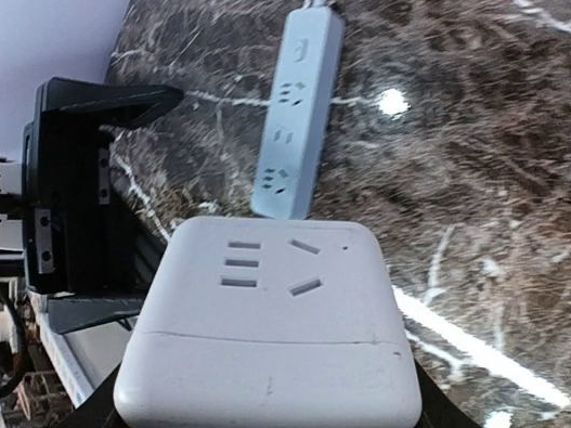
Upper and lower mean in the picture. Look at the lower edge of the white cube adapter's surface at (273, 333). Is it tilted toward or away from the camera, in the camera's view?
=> toward the camera
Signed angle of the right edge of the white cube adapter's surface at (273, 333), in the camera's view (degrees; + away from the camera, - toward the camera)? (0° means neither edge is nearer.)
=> 1
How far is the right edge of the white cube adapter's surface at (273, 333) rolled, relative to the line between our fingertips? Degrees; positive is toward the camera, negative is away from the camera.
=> -1
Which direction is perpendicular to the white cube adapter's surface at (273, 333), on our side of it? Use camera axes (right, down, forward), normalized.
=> (0.03, -0.81, -0.59)
